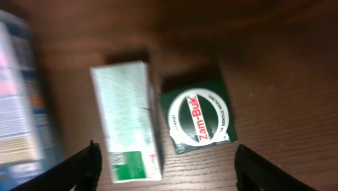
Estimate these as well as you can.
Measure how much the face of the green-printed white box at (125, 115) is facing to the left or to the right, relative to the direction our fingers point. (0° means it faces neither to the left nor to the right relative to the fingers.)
left by 4°
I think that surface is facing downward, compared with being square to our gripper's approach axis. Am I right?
no
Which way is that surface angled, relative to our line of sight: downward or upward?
down
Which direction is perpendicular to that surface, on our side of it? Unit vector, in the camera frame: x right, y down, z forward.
[-0.06, 0.14, -0.99]
